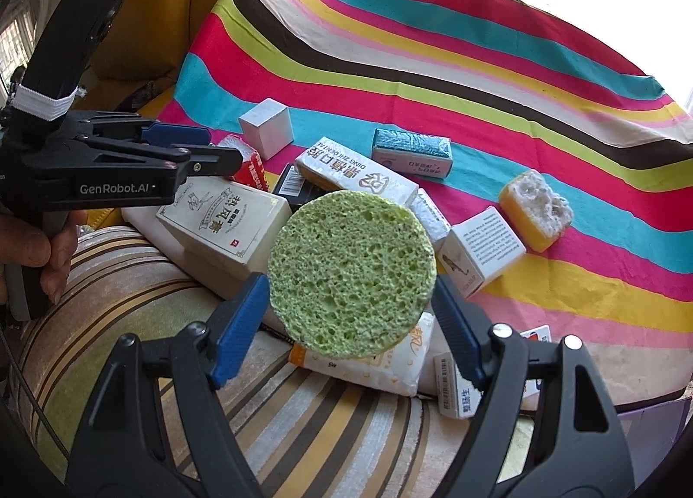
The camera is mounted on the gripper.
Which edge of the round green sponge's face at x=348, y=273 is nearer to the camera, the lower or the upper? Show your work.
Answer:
Normal (right, down, forward): x=-0.20, y=-0.29, z=-0.94
Result: the lower edge
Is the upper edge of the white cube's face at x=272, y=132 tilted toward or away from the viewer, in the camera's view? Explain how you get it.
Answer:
Normal (right, down, forward): x=0.78, y=0.56, z=-0.29
Result: toward the viewer
